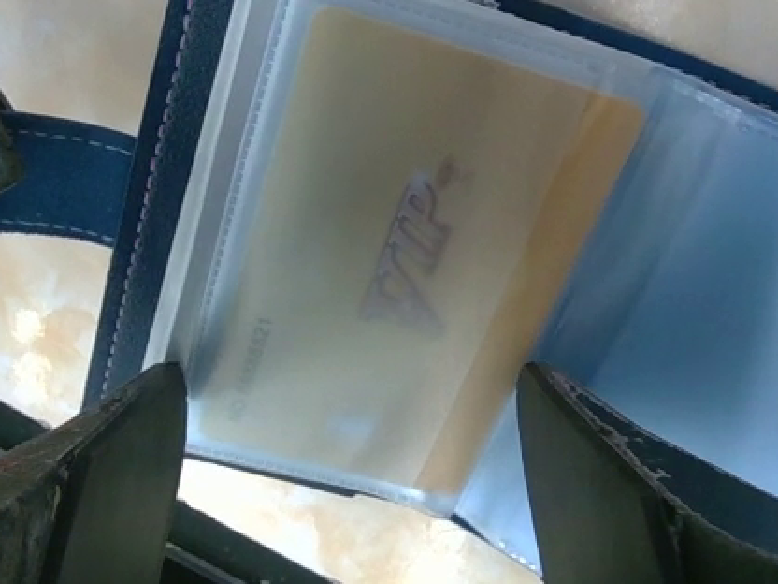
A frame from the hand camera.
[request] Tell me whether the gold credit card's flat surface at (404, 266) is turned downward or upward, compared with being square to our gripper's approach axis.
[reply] Up
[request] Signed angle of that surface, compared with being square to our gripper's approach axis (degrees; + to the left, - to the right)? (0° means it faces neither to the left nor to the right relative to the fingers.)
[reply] -2
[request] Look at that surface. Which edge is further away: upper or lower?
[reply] Lower
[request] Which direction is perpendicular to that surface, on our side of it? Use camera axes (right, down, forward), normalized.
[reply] x=0.05, y=0.48, z=-0.88
